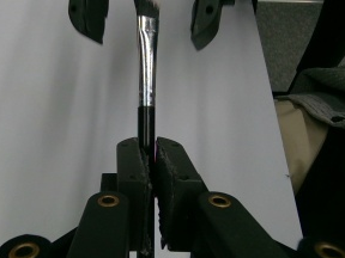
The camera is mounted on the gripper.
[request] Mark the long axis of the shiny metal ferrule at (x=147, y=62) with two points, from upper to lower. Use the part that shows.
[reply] (x=148, y=15) and (x=147, y=105)
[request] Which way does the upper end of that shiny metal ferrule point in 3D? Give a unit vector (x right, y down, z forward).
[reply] [0.00, -1.00, 0.08]
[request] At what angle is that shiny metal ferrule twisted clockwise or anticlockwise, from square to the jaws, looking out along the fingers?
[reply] clockwise by 1°
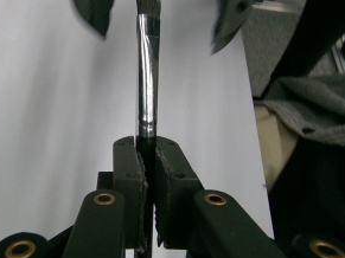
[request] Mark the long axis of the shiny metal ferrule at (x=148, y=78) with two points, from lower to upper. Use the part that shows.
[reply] (x=145, y=136) and (x=151, y=14)
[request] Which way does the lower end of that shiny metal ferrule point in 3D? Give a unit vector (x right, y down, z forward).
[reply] [-0.06, 0.99, 0.12]
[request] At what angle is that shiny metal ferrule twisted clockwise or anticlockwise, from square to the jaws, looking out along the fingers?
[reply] clockwise by 1°
